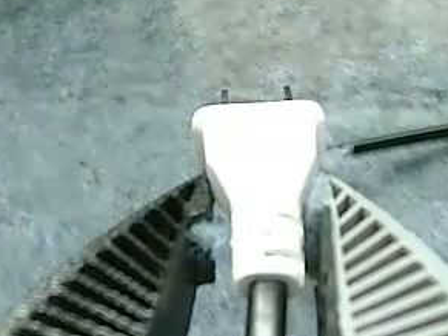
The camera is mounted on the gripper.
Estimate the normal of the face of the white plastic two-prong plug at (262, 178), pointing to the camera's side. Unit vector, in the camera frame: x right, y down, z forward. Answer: (-0.13, -0.56, -0.82)
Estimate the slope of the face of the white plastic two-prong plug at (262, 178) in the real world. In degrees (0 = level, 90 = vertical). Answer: 28 deg
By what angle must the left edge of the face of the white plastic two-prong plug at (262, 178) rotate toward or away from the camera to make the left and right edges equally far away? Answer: turn it toward the camera by 6 deg
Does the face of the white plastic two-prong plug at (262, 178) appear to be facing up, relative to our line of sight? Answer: yes
